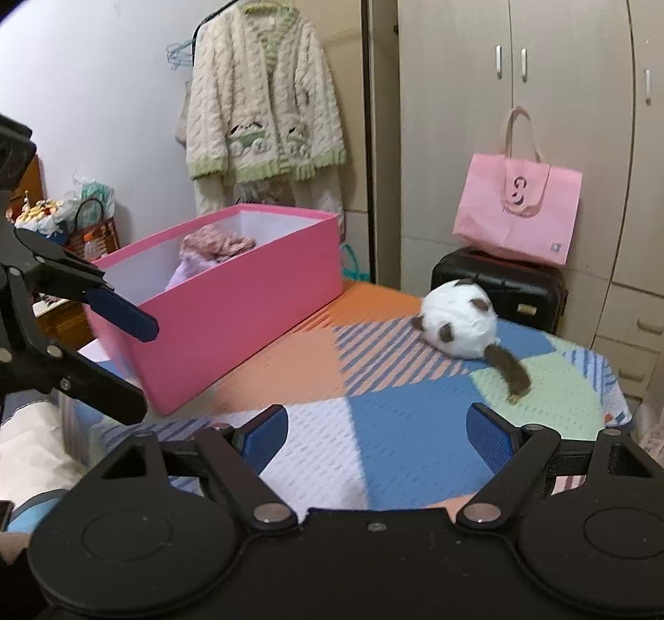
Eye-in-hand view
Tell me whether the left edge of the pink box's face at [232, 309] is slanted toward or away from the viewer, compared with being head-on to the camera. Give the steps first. Normal (right, down, forward): x=0.78, y=0.27, z=-0.56
Result: toward the viewer
